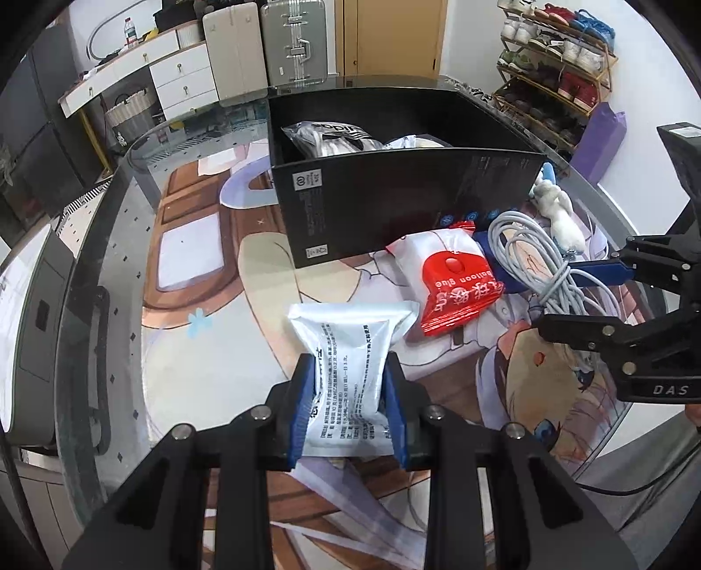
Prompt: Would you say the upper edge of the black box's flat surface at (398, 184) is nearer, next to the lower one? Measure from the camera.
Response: yes

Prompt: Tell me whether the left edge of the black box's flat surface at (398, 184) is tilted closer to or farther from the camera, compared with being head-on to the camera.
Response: closer

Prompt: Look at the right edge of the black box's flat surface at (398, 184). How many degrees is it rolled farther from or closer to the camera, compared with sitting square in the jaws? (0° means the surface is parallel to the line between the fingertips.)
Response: farther by 16 deg

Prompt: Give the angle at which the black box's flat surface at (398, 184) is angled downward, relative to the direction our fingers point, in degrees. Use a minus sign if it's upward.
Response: 43

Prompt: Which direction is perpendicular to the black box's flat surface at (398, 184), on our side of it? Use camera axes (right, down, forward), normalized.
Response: [0.27, 0.81, -0.52]

